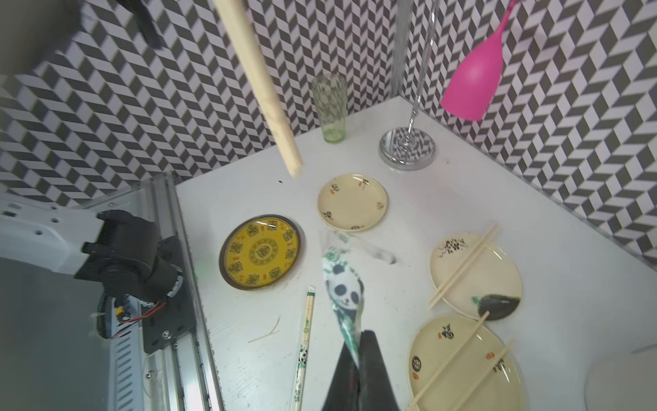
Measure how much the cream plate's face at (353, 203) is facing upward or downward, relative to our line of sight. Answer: Upward by 39°.
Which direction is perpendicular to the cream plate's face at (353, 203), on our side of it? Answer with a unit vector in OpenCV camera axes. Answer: (-0.07, -0.63, -0.78)
